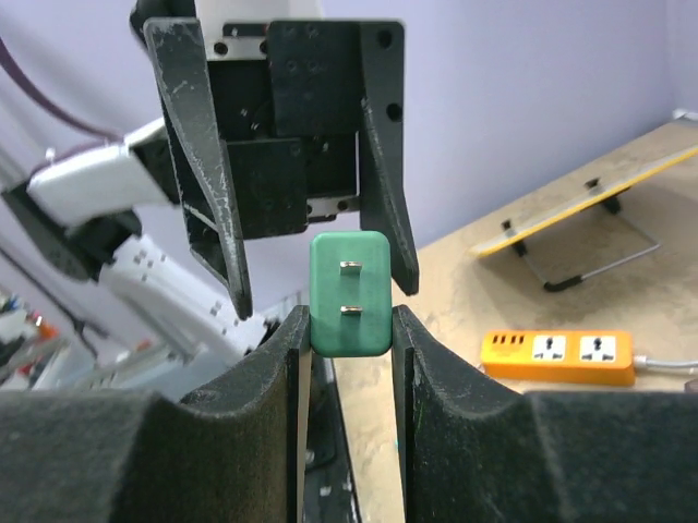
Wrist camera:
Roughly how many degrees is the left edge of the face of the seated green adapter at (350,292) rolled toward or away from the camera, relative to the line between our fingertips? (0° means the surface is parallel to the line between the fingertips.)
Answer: 3° toward
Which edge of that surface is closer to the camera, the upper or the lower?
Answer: lower
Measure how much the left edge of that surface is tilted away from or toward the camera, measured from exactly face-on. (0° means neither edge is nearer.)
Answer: 2° toward
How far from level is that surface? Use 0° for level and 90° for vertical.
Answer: 50°
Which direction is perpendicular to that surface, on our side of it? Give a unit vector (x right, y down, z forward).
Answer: (0.03, -0.23, -0.97)
